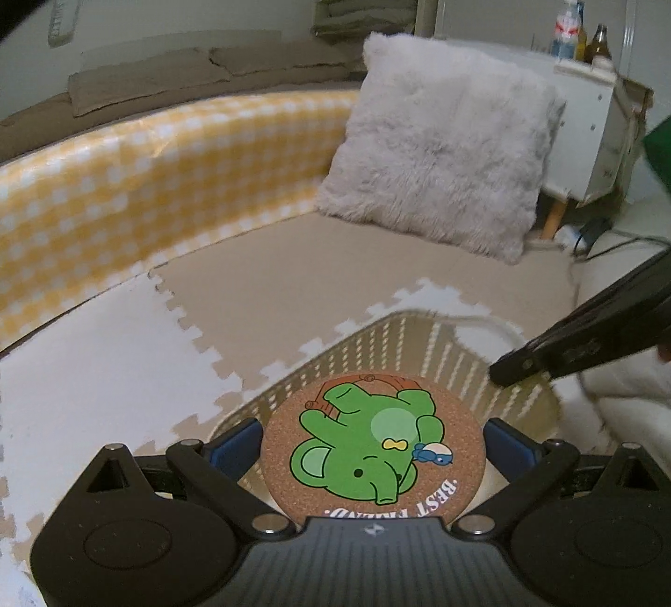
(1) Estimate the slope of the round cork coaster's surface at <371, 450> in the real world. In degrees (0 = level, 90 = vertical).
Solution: 5°
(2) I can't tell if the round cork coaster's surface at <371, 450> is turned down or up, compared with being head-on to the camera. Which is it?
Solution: up
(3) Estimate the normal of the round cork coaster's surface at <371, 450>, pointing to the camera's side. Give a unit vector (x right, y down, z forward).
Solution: x=-0.04, y=-0.84, z=-0.54
